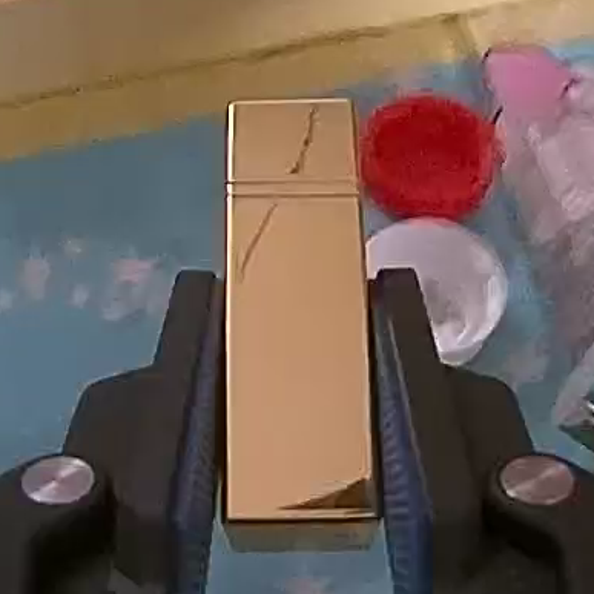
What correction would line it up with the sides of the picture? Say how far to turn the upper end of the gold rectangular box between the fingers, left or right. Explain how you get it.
Ends: upper (290,99); lower (300,547)
Result: turn it right by 1°
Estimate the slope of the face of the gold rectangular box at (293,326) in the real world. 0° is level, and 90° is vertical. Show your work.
Normal (right, down, forward): x=-0.02, y=-0.45, z=-0.89
Up: x=0.09, y=-0.50, z=-0.86
Result: 7°
